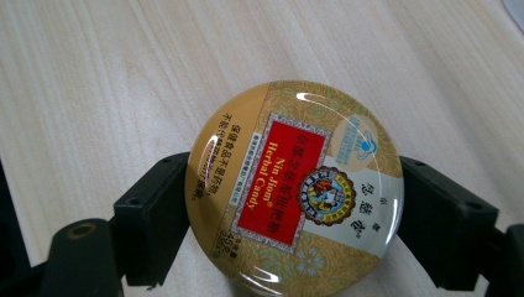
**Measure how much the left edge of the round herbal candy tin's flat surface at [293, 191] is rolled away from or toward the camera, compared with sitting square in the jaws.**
4 degrees away

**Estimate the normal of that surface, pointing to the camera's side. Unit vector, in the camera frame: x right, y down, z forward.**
[-0.07, -0.16, -0.98]

